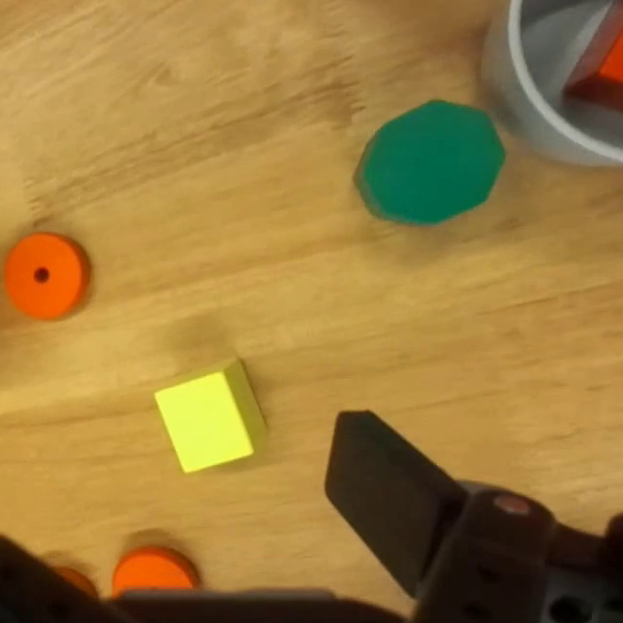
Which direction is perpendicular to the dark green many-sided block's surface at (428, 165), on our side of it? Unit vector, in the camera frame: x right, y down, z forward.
[0.03, 0.14, -0.99]
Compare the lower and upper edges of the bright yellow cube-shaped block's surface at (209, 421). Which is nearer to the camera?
the upper edge
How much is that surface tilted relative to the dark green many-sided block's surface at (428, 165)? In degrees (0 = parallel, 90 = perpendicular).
3°
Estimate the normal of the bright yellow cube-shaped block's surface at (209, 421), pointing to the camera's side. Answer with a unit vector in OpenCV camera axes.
[0.06, 0.09, -0.99]
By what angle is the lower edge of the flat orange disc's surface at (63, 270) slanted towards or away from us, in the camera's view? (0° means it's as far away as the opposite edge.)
1° away from us
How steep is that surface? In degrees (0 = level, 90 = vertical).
1°
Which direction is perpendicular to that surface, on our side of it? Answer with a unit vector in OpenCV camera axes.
[0.05, 0.08, -1.00]
